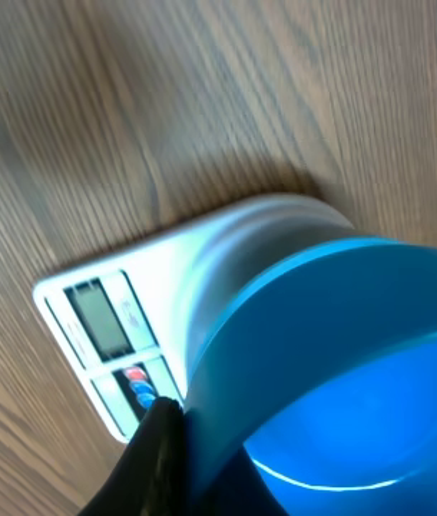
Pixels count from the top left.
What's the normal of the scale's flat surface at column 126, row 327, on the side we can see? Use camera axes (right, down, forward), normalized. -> x=0.19, y=0.44, z=-0.88
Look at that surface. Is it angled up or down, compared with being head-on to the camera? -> Down.
